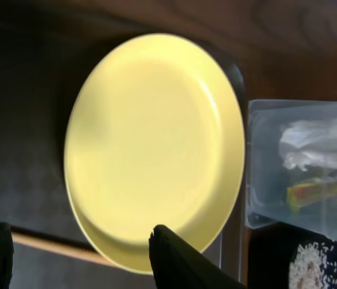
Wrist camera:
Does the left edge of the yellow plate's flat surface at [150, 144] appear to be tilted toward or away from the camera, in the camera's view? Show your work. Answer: Normal (right, down, forward): x=0.71, y=0.04, z=-0.70
Result: Toward.
